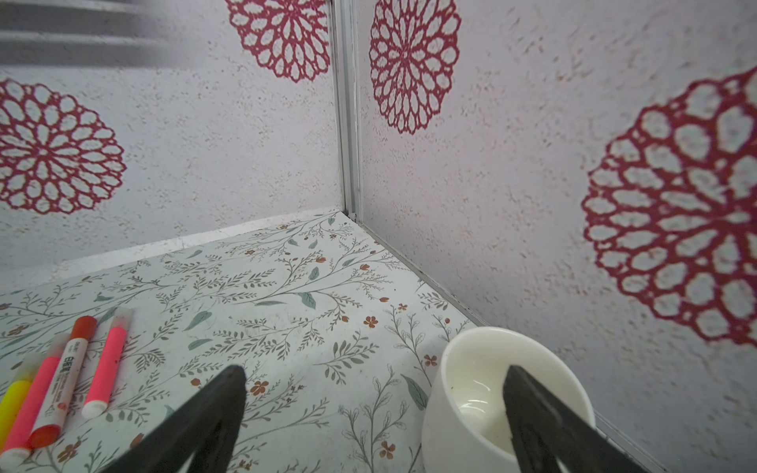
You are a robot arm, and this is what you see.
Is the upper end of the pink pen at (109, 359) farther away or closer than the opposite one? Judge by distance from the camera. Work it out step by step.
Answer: Ends: upper (126, 307); lower (91, 418)
Axis, lower to upper (right, down, forward): x=-0.53, y=-0.39, z=0.75
Result: farther away
